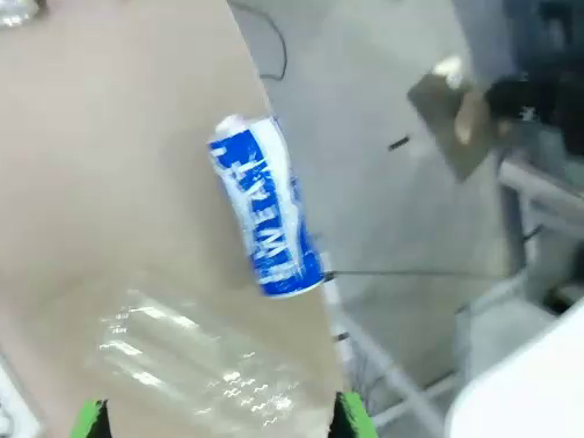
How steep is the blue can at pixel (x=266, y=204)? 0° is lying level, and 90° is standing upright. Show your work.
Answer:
Ends: upper (x=234, y=115); lower (x=295, y=294)
Axis, lower to upper (right, down, forward): (-0.29, -0.91, -0.31)
Up: (0.31, 0.15, -0.94)
Result: 3 degrees
